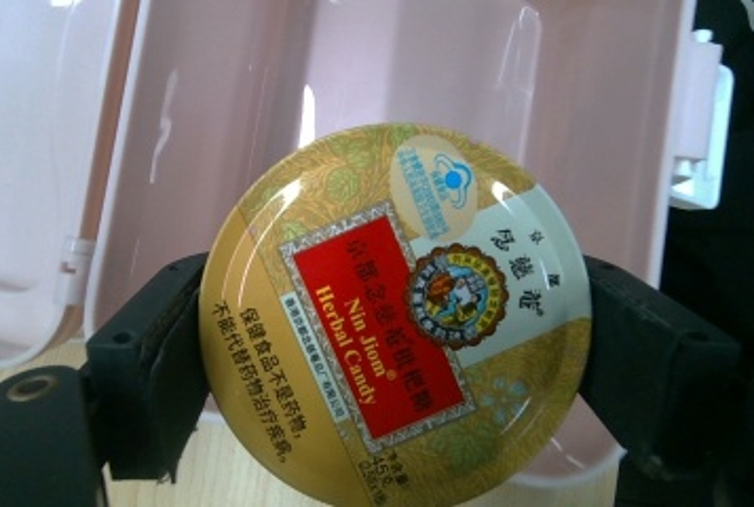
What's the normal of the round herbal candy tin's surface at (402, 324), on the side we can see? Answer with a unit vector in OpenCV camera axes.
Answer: (0.10, 0.04, -0.99)
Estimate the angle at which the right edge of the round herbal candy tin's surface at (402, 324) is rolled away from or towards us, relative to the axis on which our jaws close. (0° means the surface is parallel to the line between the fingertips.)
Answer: 1 degree away
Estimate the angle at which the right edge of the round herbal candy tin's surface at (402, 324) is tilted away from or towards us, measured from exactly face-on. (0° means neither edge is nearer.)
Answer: 9 degrees away
